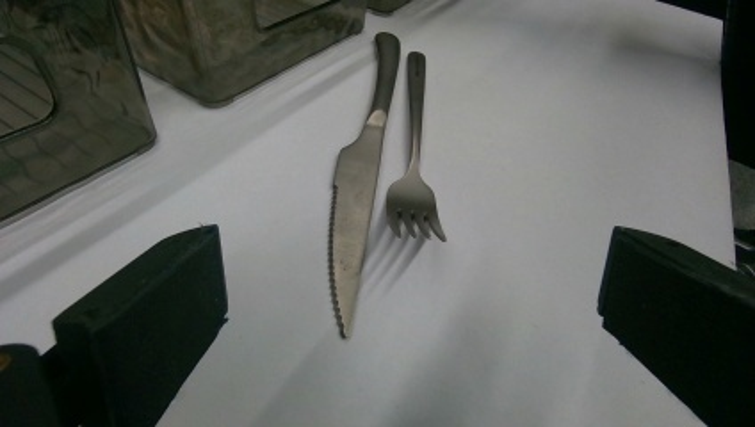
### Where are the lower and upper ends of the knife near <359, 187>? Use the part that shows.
<326, 334> and <393, 34>

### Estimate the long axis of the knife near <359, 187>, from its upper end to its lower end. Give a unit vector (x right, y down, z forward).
(-0.13, 0.75, -0.65)

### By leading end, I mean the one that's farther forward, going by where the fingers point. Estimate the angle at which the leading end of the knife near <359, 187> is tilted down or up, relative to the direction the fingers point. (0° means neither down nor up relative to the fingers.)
32° up.

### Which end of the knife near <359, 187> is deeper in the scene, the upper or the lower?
Upper.

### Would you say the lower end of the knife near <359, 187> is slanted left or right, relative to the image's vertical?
Left.

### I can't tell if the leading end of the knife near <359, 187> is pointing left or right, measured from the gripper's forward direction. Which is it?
Right.

